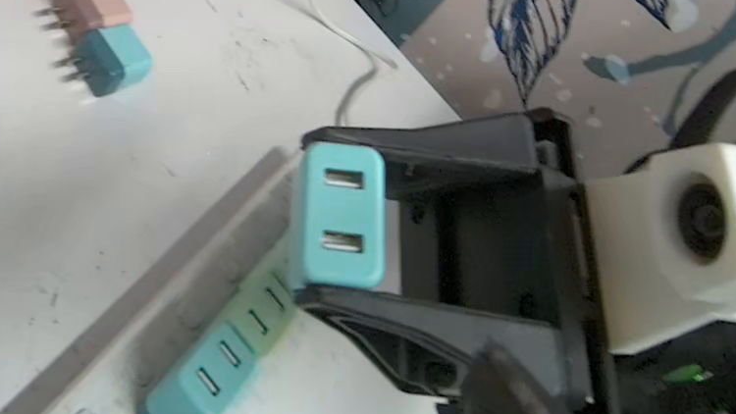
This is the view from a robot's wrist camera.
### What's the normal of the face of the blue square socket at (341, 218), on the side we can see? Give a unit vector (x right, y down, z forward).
x=0.19, y=-0.22, z=-0.96

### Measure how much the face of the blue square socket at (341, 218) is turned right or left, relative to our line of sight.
9 deg right

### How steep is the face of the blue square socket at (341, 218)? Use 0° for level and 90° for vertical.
37 deg

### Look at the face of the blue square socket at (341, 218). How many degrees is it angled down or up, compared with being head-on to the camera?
12 deg up

